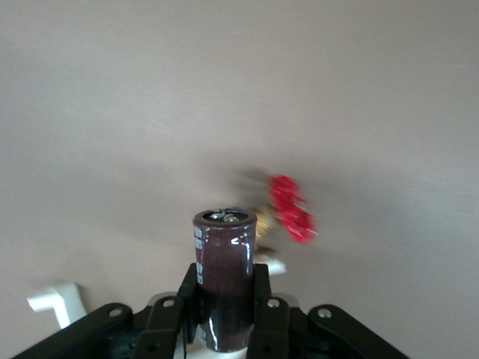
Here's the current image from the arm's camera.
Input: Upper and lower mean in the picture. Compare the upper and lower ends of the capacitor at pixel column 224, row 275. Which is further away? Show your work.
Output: Ends: lower column 227, row 352; upper column 222, row 208
Axis, upper to lower (right, down, forward): [0.02, 0.99, 0.13]
Result: lower
